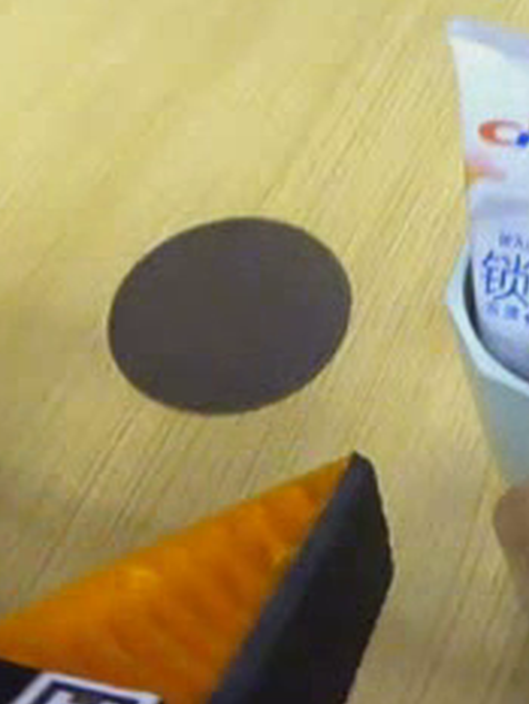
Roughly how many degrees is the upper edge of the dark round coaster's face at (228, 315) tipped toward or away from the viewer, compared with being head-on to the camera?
37° away
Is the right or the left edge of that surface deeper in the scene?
left
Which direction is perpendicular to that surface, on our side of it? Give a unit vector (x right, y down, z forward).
(-0.24, -0.55, -0.80)
